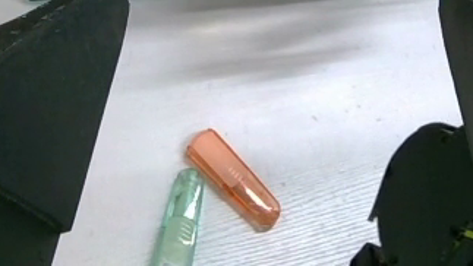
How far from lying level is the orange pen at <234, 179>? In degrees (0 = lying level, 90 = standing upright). 5°
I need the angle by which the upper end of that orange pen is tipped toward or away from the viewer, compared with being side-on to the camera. 6° away
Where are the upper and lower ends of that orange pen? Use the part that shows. <195, 136> and <274, 223>
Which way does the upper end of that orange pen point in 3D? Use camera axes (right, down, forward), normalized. (-0.69, -0.71, 0.15)
